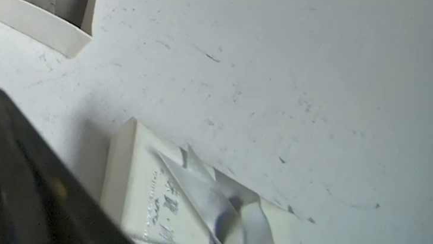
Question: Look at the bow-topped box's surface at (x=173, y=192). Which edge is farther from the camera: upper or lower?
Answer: The upper edge.

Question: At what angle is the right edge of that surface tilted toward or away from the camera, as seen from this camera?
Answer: Away from the camera by 27 degrees.

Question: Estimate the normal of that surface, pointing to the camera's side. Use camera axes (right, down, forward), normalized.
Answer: x=0.49, y=-0.33, z=-0.81

